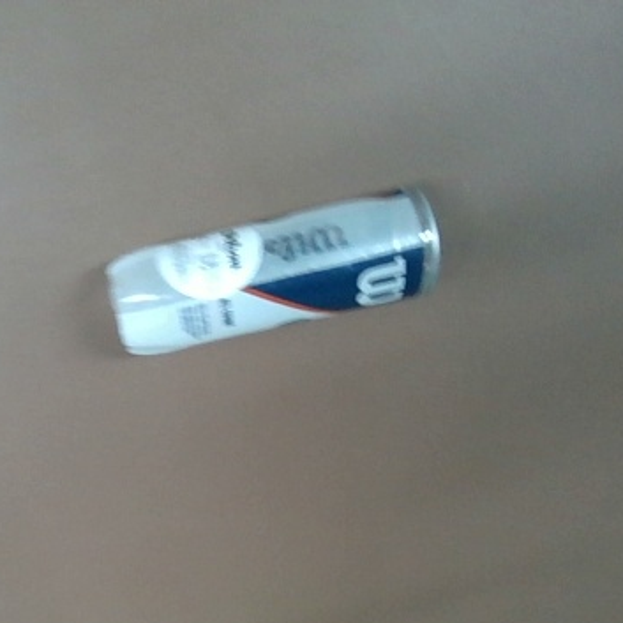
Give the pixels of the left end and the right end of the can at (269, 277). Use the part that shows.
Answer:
(115, 317) and (438, 233)
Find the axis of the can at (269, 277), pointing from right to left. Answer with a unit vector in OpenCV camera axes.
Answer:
(-0.95, 0.23, -0.19)
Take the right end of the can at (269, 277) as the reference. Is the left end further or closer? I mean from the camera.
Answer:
Closer.
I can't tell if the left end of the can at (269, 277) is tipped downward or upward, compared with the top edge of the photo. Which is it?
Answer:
Down.
